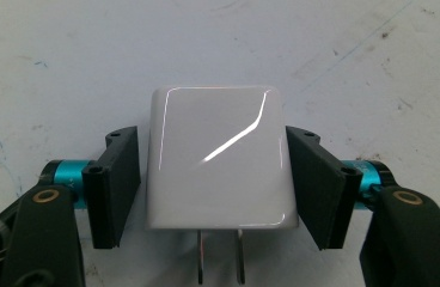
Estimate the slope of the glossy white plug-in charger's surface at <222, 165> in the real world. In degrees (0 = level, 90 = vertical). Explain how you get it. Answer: Normal (right, down, forward): (0.11, -0.36, -0.93)
Up: (0.11, -0.36, -0.93)
Result: 0 degrees
